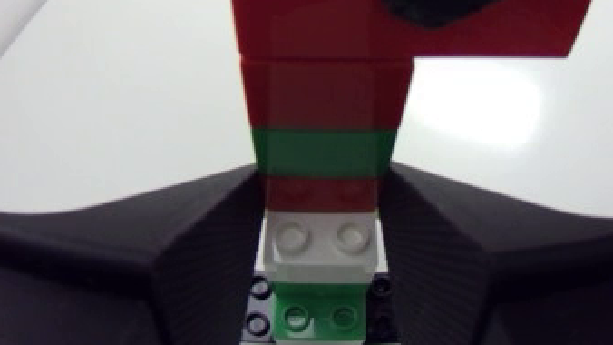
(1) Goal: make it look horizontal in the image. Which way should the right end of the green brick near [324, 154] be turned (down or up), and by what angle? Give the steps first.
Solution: Ends: right [396, 155]; left [252, 151]
Result: turn it 1° up
